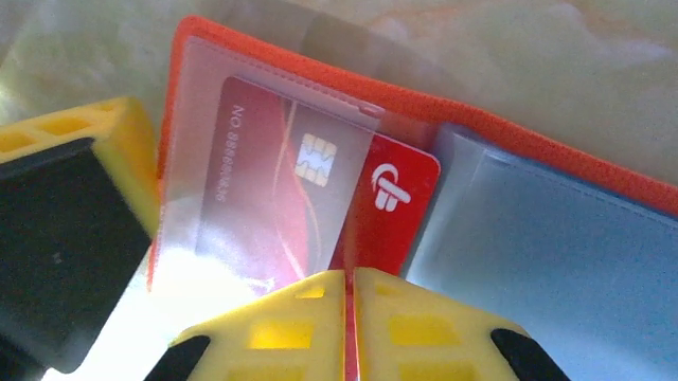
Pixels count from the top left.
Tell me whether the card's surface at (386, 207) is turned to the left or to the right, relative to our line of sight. To the left
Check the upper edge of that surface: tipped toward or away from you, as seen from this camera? Toward me
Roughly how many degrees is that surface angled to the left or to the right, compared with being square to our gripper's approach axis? To the left by 24 degrees
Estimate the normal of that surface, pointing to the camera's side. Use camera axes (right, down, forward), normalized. (-0.41, 0.35, -0.84)
